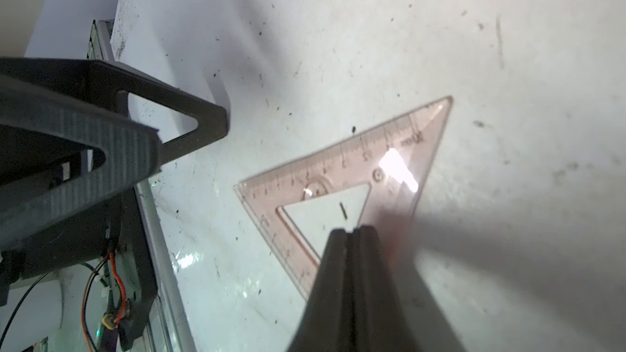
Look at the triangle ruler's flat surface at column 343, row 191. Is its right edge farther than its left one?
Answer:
Nope.
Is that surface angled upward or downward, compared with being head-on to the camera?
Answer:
Down.
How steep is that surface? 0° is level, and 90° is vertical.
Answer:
1°.
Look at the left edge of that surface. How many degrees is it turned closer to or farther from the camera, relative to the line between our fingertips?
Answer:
Farther by 42°.
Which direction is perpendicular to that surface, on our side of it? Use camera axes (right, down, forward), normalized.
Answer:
(-0.75, 0.16, -0.64)
